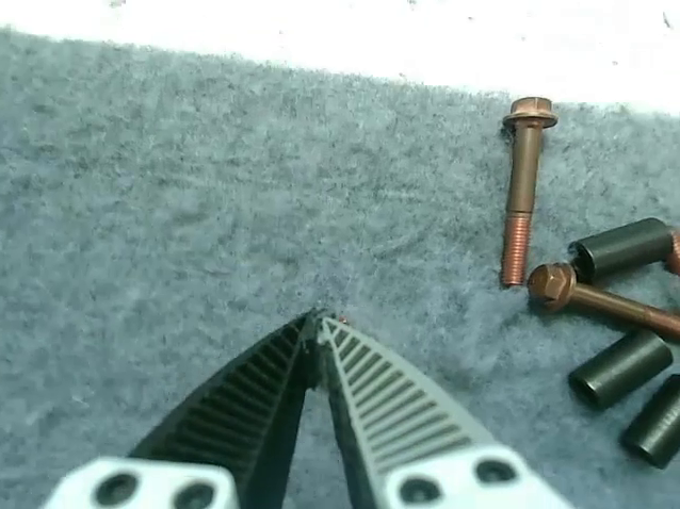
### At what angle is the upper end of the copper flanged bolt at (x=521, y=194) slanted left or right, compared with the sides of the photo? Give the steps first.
Ends: upper (x=532, y=97); lower (x=512, y=286)
Result: 6° right.

